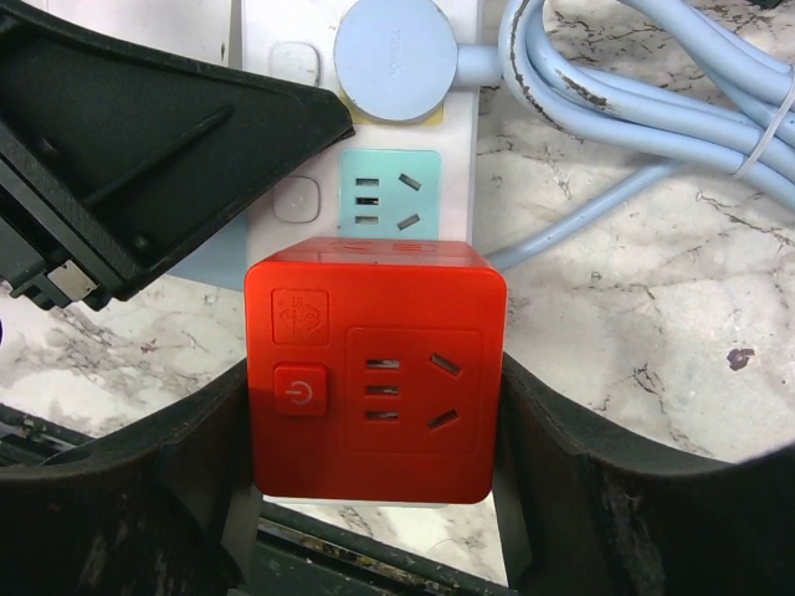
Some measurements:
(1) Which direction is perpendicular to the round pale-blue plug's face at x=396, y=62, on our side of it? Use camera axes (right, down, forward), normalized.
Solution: [-0.05, 0.29, -0.95]
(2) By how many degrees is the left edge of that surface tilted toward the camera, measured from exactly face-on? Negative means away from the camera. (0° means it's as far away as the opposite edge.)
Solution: -3
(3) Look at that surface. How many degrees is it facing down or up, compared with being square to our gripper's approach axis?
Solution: 32 degrees up.
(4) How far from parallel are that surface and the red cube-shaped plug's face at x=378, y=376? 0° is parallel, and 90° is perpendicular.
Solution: 5 degrees.
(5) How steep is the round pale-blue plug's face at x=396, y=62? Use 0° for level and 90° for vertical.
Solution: 17 degrees.
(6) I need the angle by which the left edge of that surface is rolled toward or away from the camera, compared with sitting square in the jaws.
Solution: 2 degrees away.
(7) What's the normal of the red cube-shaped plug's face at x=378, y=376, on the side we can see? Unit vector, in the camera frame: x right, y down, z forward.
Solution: [-0.01, 0.22, -0.97]
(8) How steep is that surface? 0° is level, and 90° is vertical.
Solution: 19 degrees.
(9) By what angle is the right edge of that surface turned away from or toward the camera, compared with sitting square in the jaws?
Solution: 0 degrees.
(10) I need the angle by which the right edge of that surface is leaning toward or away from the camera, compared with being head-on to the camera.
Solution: 3 degrees toward.
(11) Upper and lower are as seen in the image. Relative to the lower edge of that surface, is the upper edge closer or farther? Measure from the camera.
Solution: Closer.
